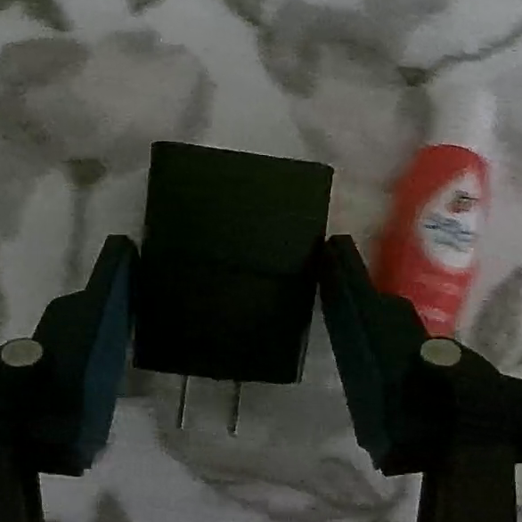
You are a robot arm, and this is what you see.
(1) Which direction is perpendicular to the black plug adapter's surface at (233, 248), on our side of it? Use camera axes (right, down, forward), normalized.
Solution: x=0.15, y=0.10, z=-0.98
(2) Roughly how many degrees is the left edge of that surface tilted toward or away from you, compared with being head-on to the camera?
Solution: 6 degrees toward
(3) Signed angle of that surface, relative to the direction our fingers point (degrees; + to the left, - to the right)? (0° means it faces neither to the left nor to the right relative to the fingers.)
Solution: -4
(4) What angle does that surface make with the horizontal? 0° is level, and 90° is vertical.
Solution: 10 degrees
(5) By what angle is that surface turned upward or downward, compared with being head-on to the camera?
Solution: 5 degrees down
